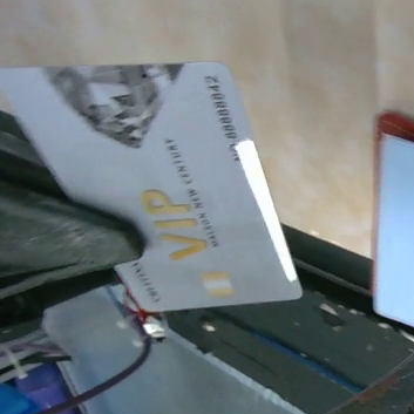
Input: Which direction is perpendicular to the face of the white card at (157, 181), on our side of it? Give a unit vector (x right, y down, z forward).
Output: [-0.27, 0.55, -0.79]
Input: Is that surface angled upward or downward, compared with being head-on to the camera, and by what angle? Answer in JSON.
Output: {"direction": "down", "degrees": 33}
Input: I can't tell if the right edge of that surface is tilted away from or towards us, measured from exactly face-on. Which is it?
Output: Towards
